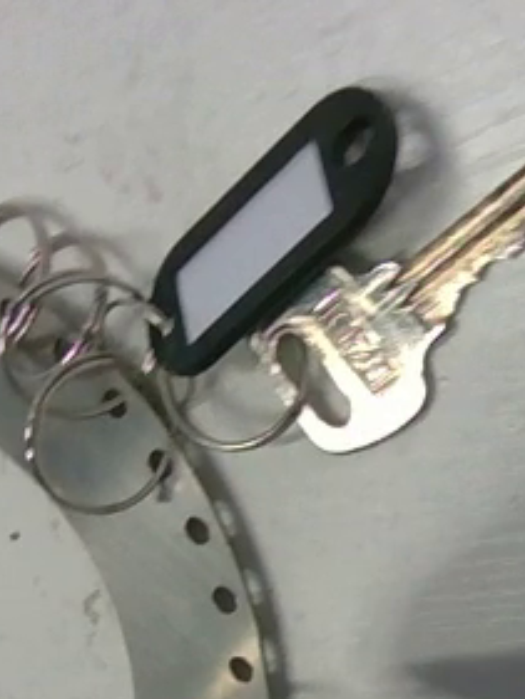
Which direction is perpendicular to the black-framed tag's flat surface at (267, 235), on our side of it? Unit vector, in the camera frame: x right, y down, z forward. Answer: (-0.71, -0.10, -0.70)
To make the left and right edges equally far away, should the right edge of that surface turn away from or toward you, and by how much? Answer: Turn it 46° away from me
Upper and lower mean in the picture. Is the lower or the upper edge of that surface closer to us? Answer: Lower
